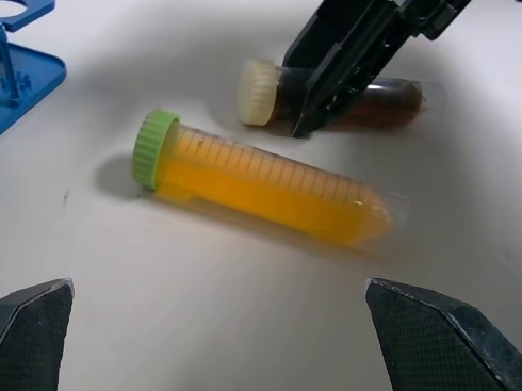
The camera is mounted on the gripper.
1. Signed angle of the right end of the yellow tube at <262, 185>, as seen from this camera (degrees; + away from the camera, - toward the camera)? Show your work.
Ends: right <398, 229>; left <135, 144>
Axis, left to right (right, down, forward): x=0.95, y=0.32, z=-0.03
Result: -2
